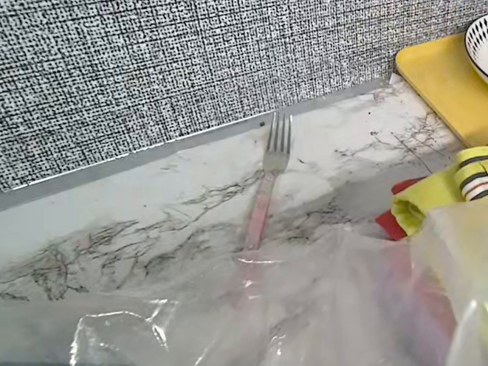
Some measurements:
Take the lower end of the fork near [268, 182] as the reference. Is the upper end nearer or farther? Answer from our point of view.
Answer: farther
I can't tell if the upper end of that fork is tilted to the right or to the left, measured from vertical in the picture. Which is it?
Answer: to the right
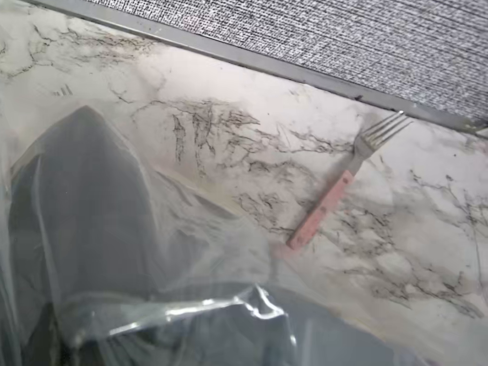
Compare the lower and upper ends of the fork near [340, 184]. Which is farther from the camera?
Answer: the upper end
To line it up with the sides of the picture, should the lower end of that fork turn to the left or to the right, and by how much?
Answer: turn it 36° to the right
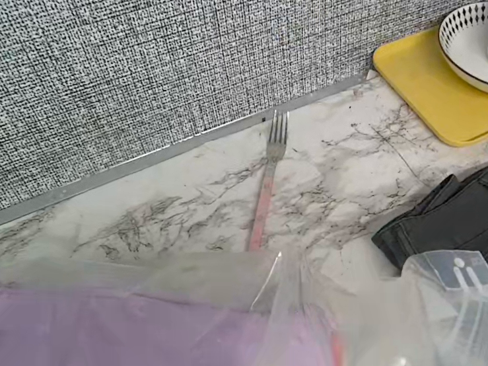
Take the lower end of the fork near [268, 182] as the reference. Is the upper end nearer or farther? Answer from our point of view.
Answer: farther
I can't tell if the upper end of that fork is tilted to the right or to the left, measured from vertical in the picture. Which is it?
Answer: to the right
